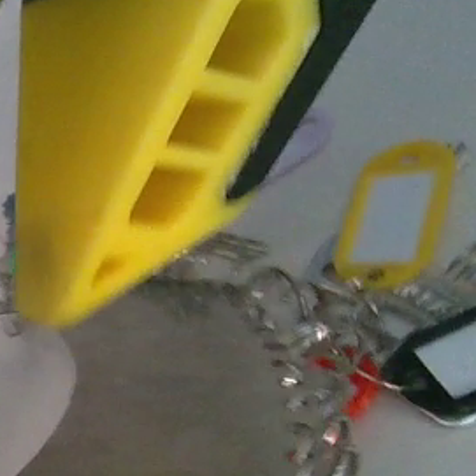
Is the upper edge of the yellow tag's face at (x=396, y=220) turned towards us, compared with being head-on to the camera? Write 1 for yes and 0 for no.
0
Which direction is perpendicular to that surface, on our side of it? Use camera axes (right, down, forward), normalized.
(-0.25, -0.63, -0.74)
